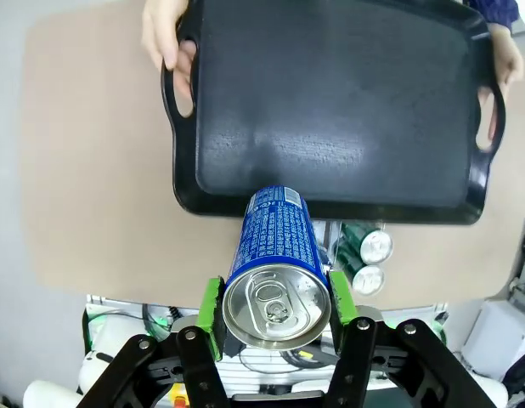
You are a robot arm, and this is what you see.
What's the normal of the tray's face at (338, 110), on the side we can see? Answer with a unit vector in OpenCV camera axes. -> x=0.04, y=0.22, z=-0.98
